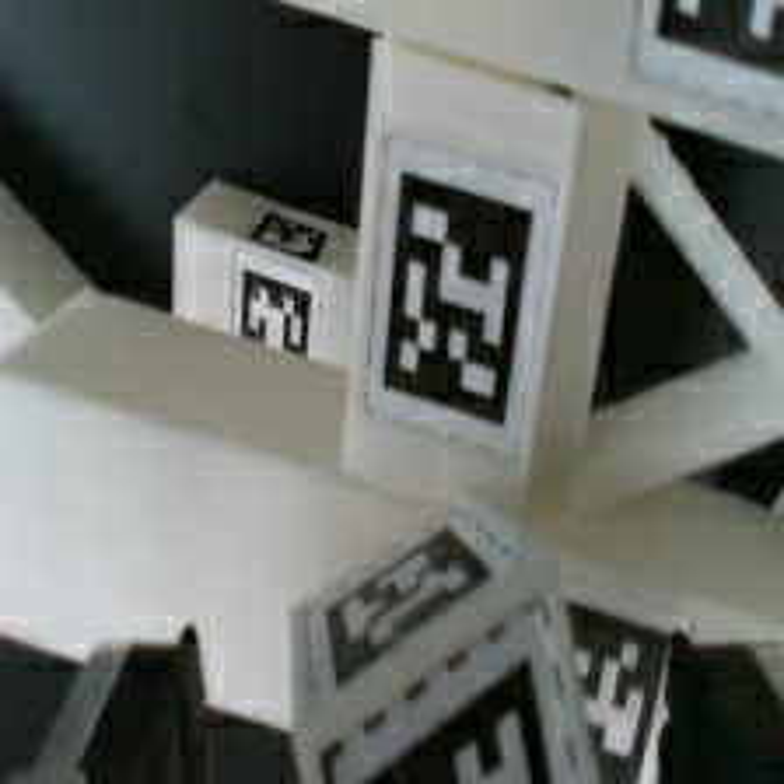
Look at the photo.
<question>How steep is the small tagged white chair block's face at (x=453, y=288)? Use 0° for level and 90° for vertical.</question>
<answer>2 degrees</answer>
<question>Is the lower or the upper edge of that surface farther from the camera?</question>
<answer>the lower edge</answer>
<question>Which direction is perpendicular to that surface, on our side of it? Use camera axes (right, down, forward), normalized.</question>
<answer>x=-0.09, y=0.35, z=-0.93</answer>
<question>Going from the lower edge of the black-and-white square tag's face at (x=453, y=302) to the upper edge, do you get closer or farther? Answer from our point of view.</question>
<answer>closer</answer>
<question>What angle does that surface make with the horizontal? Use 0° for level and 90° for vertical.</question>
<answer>1 degree</answer>
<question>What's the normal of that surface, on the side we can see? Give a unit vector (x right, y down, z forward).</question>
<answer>x=-0.09, y=0.35, z=-0.93</answer>
